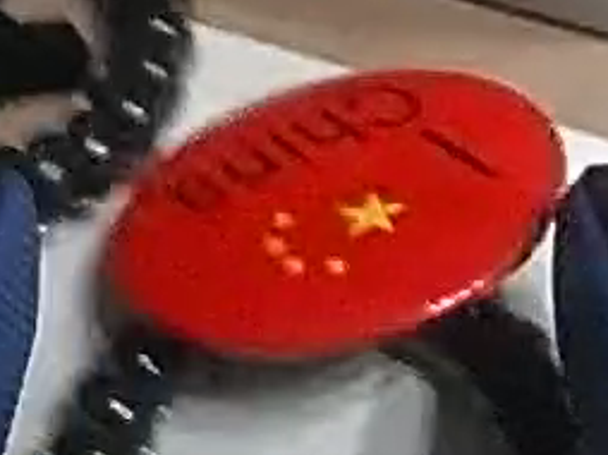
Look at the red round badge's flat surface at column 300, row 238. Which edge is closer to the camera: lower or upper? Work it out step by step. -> Normal (right, down, forward): [-0.34, -0.56, -0.76]
Result: The lower edge.
